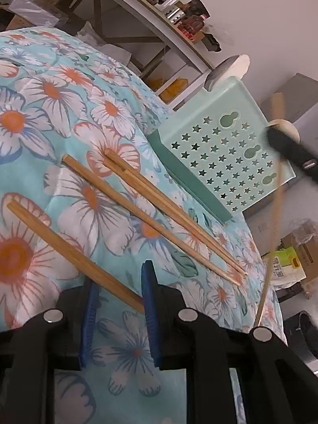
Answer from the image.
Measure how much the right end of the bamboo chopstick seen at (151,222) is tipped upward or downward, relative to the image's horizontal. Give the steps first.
Ends: right (239,287); left (62,157)
Result: down by 36 degrees

